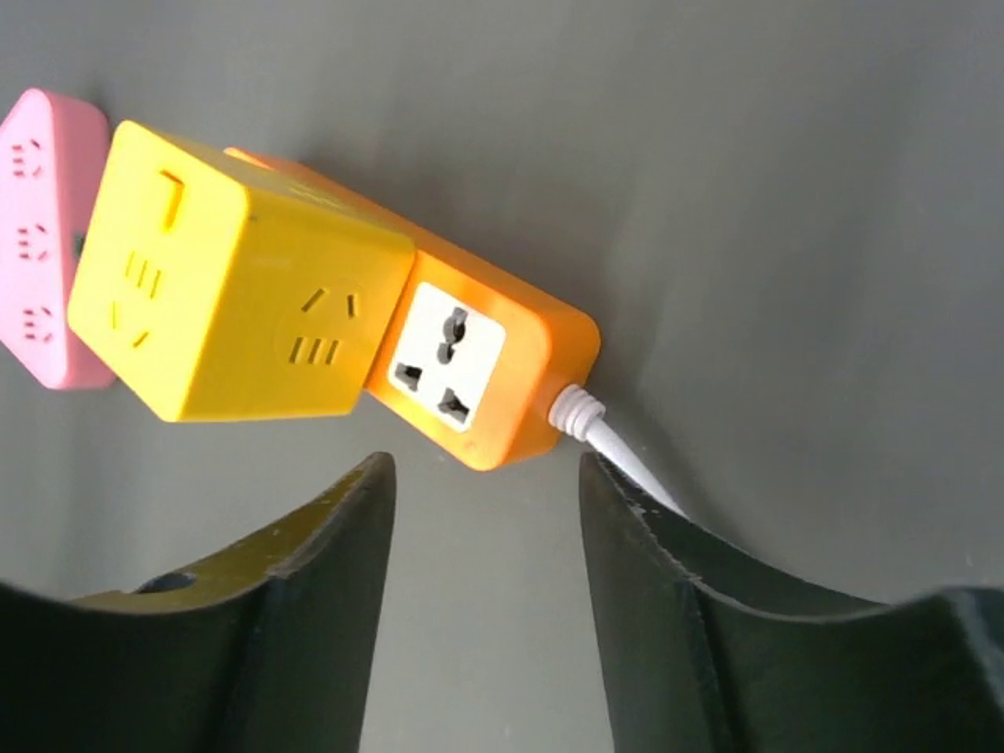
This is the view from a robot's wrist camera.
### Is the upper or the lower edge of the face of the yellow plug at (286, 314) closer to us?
upper

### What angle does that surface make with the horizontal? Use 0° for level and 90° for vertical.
87°

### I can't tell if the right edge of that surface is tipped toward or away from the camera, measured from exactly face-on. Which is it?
away

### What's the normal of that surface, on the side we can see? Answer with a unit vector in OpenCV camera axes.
[0.72, 0.49, -0.49]

